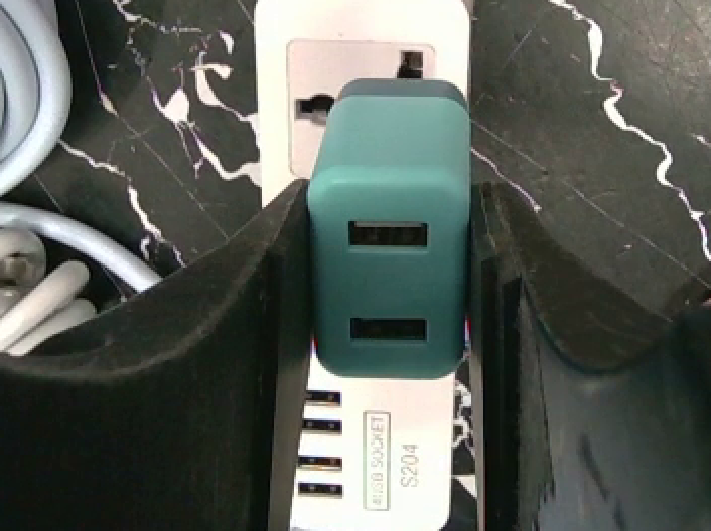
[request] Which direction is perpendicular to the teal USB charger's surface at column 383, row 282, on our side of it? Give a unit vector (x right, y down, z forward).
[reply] [-0.11, 0.45, -0.89]
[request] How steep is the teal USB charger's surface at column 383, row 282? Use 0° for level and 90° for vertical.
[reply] 4 degrees.
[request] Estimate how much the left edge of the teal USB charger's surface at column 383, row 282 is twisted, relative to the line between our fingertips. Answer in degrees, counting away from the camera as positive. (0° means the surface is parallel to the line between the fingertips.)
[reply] 2
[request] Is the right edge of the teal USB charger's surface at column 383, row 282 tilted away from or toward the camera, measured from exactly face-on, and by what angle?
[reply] 5 degrees toward.
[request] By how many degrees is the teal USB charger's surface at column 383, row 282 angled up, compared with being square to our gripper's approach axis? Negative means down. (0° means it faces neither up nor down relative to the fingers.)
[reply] 35
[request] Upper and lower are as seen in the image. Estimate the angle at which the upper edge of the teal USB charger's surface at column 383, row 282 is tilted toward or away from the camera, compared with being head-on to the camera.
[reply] 28 degrees toward.
